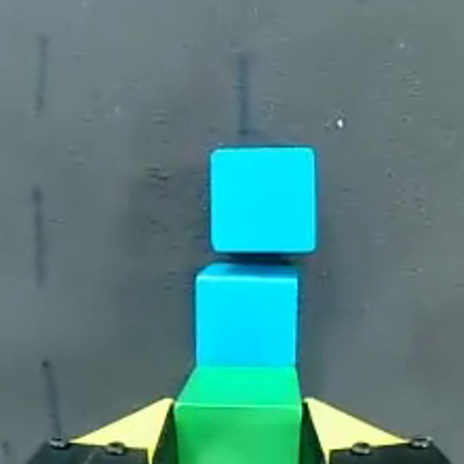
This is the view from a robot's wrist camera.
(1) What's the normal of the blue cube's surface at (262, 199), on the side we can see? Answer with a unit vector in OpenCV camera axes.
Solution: (-0.12, 0.03, -0.99)
